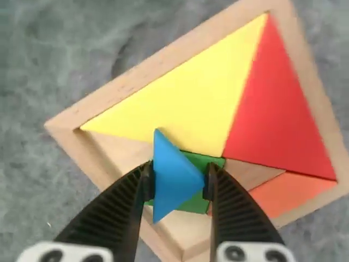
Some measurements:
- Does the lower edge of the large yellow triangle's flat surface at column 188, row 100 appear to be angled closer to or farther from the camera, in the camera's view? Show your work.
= Normal (right, down, forward): x=0.10, y=0.36, z=-0.93
Result: farther
